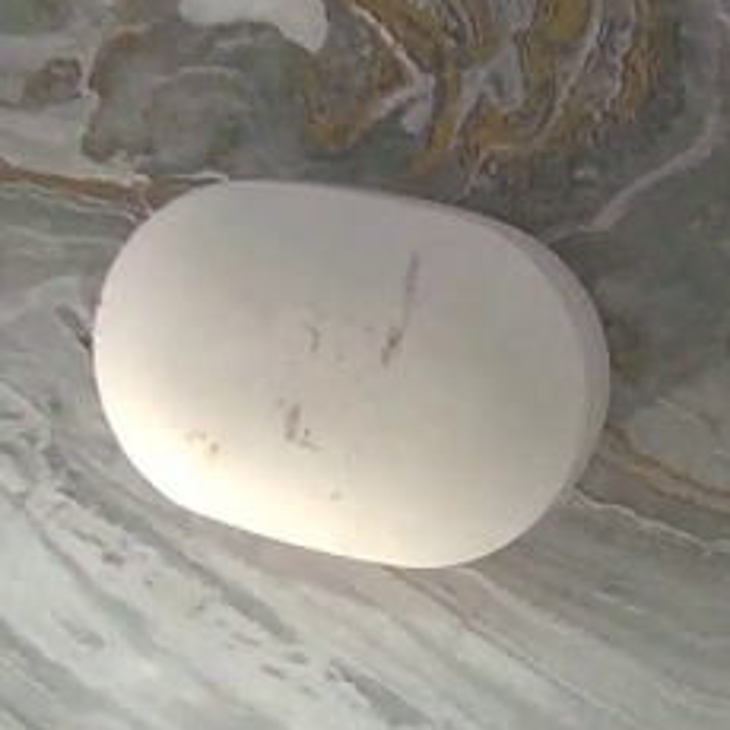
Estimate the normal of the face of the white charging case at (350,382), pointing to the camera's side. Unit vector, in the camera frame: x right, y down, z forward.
(-0.33, 0.09, -0.94)

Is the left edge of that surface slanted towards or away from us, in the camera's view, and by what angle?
20° away from us

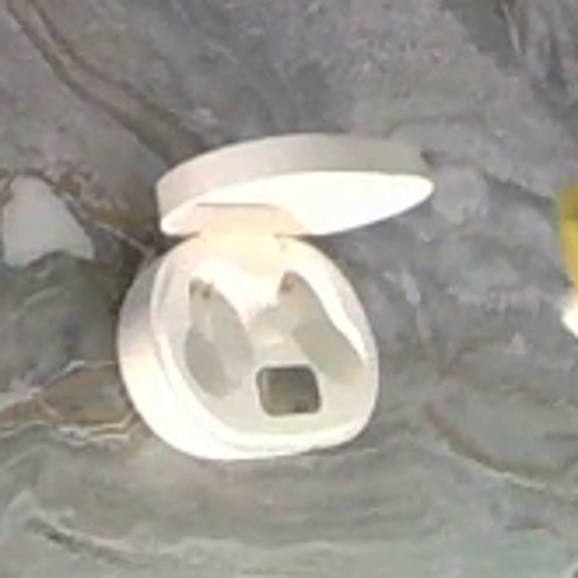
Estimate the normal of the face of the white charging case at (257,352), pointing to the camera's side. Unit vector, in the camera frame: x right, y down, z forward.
(0.65, -0.31, -0.69)

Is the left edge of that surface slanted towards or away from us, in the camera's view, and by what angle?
42° towards us

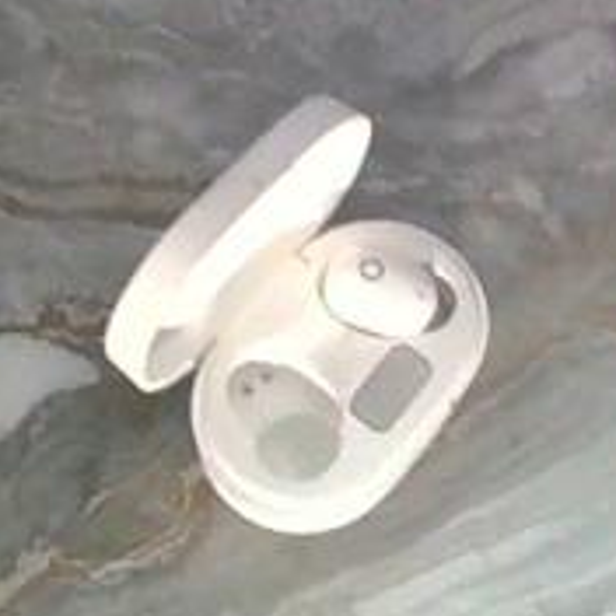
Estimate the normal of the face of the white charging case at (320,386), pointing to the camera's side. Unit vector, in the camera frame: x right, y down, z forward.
(0.03, -0.46, -0.89)

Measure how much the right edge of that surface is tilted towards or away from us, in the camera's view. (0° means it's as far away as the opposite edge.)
3° away from us

